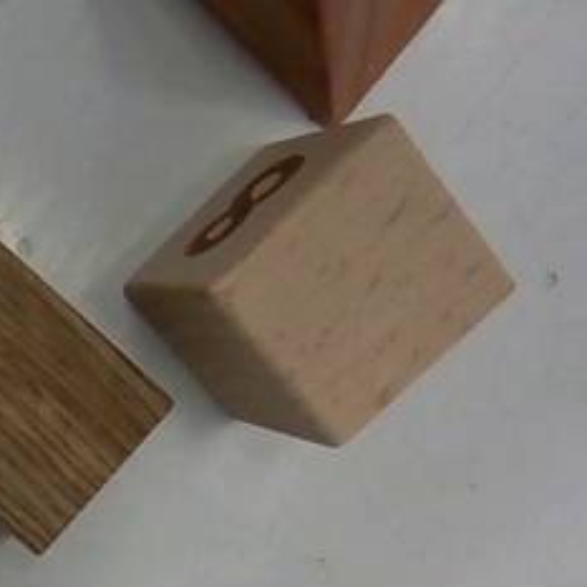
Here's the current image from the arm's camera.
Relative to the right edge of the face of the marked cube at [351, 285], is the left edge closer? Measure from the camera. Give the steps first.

Normal (right, down, forward): [0.47, 0.04, -0.88]
Result: Yes

